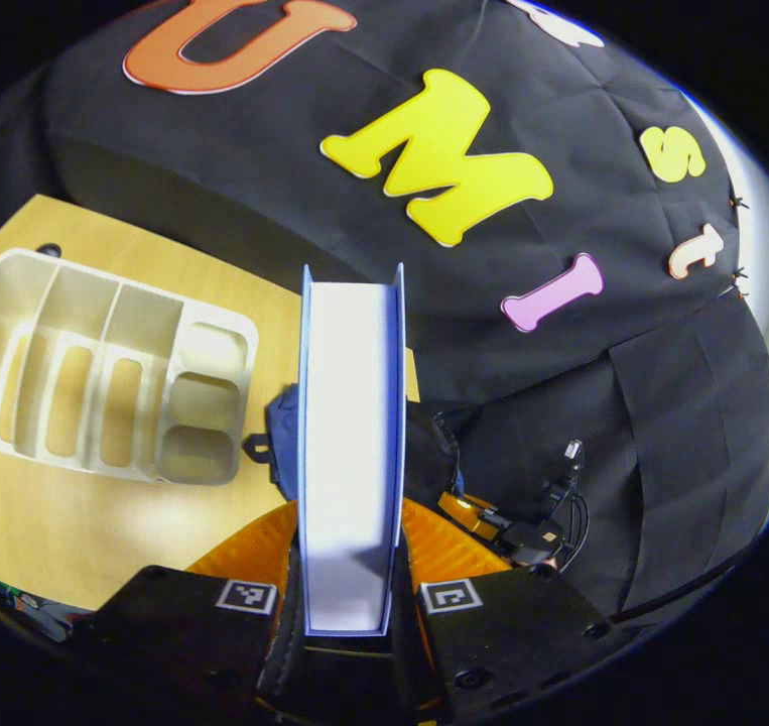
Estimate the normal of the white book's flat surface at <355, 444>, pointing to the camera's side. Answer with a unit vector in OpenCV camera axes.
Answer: (0.13, -0.17, -0.98)
